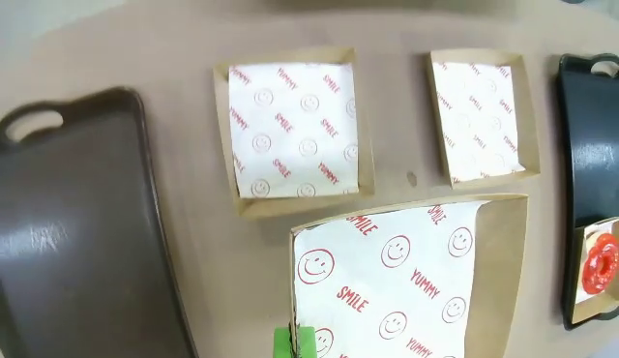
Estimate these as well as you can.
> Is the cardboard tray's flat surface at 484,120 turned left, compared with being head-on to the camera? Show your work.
Normal (right, down, forward): (0.11, 0.06, -0.99)
Result: no
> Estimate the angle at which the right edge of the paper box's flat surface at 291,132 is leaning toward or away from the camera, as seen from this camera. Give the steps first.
Normal (right, down, forward): (0.12, 0.07, -0.99)
Result: 4 degrees away
